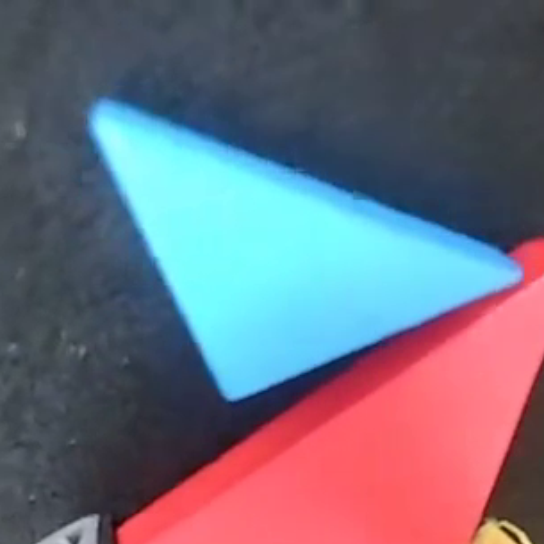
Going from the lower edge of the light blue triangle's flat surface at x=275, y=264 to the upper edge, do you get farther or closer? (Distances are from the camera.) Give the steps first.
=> Normal (right, down, forward): [0.14, 0.37, -0.92]
Result: Closer
